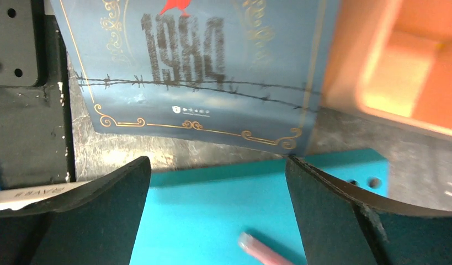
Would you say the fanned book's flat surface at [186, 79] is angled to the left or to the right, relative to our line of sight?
Left

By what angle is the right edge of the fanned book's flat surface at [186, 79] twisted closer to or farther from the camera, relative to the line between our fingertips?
11° closer

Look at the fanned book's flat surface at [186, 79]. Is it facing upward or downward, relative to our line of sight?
Down

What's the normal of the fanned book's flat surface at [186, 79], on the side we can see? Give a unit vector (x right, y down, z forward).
x=-0.17, y=0.58, z=-0.80

